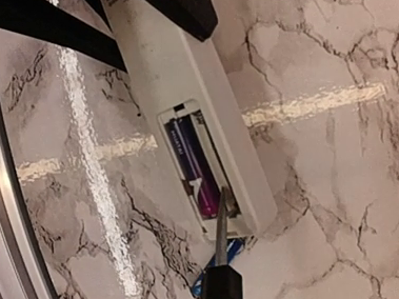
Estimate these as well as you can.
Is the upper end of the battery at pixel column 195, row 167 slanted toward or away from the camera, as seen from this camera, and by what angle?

Toward by 6°

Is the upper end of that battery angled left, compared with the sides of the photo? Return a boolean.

True

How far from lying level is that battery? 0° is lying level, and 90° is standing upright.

1°

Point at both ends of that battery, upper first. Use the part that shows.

column 176, row 118 and column 215, row 217

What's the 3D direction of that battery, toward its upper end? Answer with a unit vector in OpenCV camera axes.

x=-0.37, y=-0.93, z=-0.05

